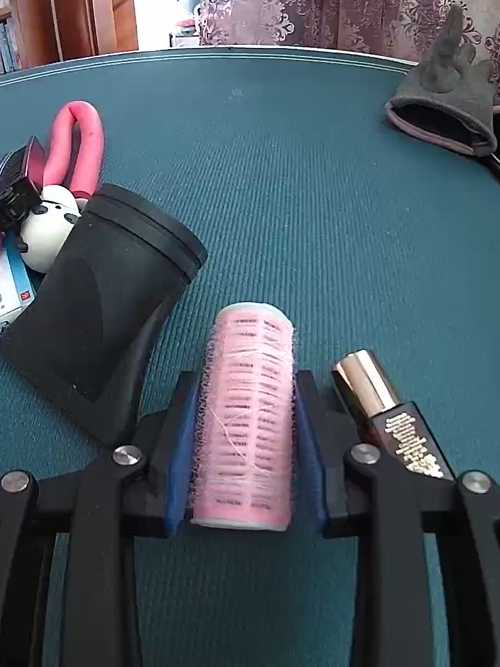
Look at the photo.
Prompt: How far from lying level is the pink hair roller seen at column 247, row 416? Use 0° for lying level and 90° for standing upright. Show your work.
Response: Ends: lower column 239, row 530; upper column 254, row 302
Axis, upper to lower (right, down, forward): [-0.05, 0.83, -0.55]
Up: [0.01, -0.52, -0.85]
Result: 2 degrees.

